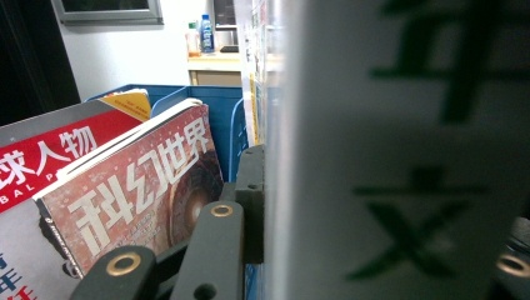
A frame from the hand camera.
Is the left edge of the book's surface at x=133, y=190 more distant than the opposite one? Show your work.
Normal (right, down, forward): (0.95, -0.01, -0.32)
Result: no
